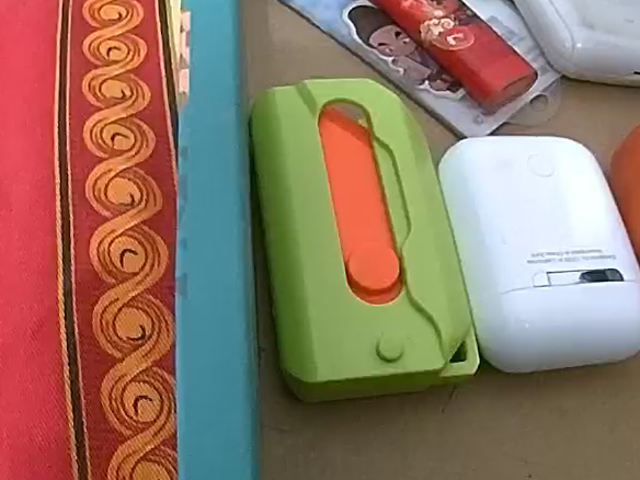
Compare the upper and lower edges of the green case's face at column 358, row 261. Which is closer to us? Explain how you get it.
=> Normal (right, down, forward): (0.06, -0.46, -0.89)
Result: the lower edge
